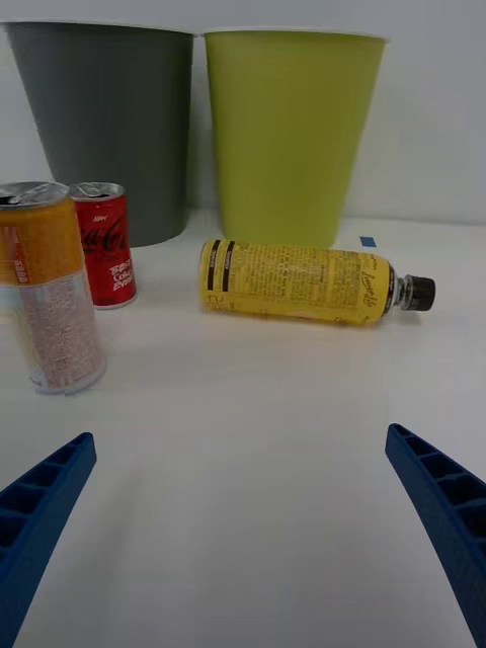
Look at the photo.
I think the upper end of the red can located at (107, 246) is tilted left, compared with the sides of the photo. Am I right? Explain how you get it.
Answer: Ends: upper (98, 181); lower (116, 307)
Result: yes
